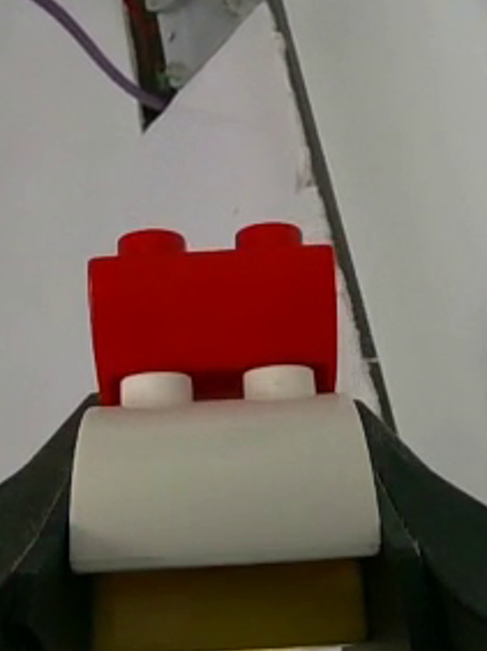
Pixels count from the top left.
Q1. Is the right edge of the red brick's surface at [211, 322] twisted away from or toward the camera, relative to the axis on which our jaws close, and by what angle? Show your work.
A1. Normal (right, down, forward): [0.04, 0.12, -0.99]
Line between the fingertips: [1.00, -0.01, 0.01]
Result: Away by 2 degrees.

